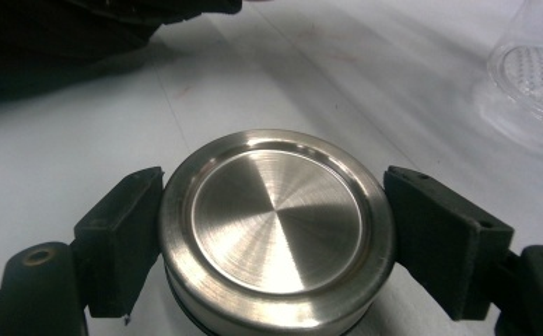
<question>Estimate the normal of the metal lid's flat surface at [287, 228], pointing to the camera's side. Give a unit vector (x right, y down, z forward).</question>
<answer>[0.02, -0.59, -0.81]</answer>
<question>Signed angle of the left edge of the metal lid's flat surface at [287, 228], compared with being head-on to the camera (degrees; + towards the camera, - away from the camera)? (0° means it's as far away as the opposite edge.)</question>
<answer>5</answer>
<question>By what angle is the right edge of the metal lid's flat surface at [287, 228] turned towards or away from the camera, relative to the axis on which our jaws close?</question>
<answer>towards the camera by 3 deg</answer>
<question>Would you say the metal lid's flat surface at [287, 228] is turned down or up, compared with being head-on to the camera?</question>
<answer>up</answer>
